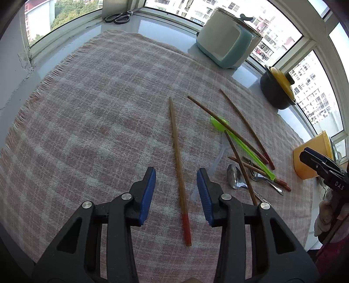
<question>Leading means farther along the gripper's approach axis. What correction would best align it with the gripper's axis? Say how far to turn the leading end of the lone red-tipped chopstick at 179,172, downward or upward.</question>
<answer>Turn it downward by 53 degrees</answer>
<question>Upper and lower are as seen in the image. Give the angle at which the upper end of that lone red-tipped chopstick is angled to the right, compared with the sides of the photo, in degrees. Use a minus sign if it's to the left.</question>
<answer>-7</answer>
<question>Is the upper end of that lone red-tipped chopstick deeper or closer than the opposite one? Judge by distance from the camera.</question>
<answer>Deeper</answer>
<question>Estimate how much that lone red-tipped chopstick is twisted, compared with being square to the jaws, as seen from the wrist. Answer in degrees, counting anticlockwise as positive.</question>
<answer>8</answer>
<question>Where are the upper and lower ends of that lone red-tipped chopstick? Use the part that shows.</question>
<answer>170,97 and 188,246</answer>
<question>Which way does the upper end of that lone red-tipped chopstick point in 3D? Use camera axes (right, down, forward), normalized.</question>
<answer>(-0.11, -0.93, 0.34)</answer>
